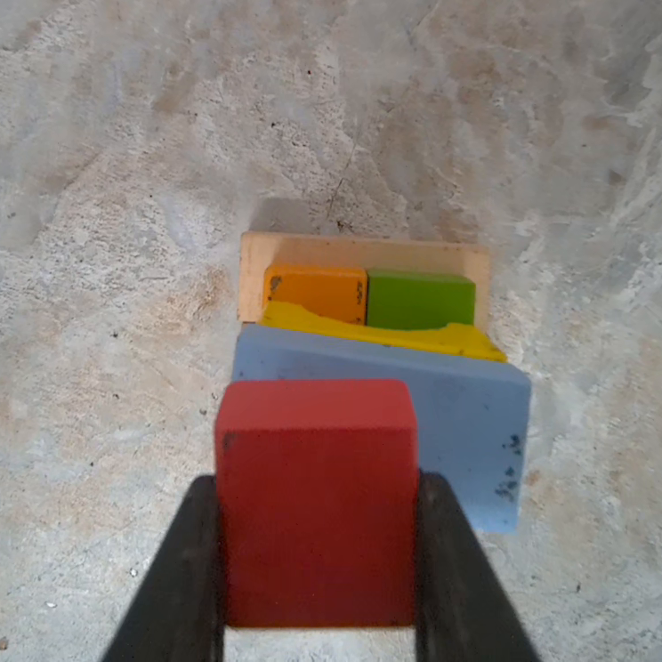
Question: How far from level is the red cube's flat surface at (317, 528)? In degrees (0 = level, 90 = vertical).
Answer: 4 degrees

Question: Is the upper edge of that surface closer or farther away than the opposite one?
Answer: closer

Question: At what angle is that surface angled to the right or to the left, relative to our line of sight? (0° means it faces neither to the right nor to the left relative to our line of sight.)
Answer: 2 degrees left

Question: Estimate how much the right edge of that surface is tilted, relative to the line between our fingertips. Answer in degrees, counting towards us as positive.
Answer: 2

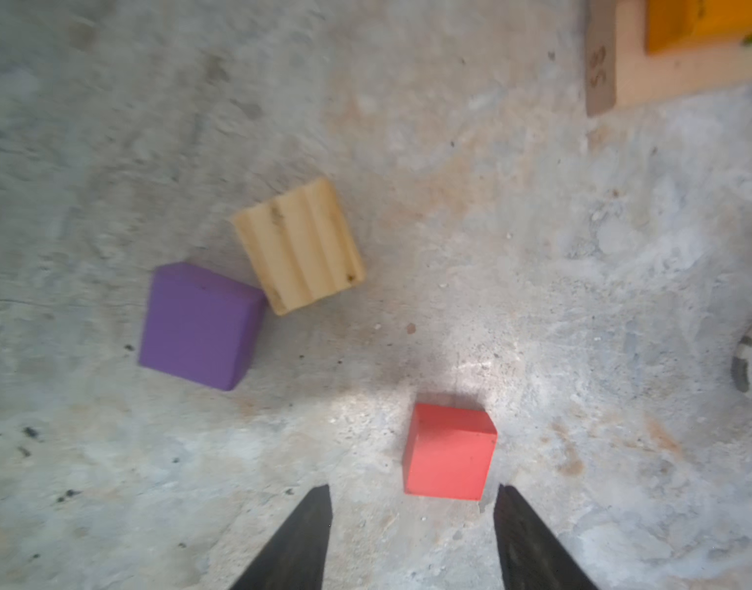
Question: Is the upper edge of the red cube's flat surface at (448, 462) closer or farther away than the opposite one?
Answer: closer

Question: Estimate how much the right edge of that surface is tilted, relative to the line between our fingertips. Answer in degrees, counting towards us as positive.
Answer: -4

